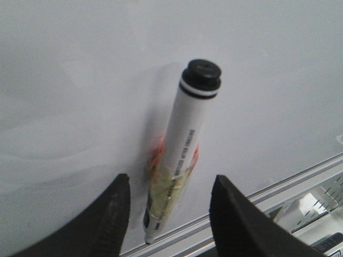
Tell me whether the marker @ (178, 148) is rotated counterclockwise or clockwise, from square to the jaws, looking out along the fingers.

Clockwise.

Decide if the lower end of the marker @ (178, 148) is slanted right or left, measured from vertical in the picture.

Left.

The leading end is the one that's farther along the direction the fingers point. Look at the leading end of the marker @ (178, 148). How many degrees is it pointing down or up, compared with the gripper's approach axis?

Down by 74°.

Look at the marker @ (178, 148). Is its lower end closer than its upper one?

No.

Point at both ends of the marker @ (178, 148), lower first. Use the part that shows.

(147, 243) and (207, 60)

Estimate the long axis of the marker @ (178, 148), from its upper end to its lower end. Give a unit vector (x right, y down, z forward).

x=-0.22, y=0.76, z=0.61

